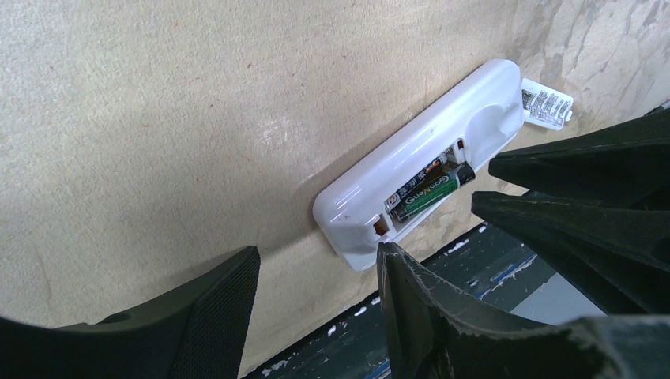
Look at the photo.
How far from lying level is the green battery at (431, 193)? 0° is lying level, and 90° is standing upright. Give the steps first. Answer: Ends: left (392, 217); right (472, 168)
Axis, right to left (right, down, forward): (-0.86, 0.50, -0.10)
Up: (0.50, 0.34, -0.79)
Result: 11°.
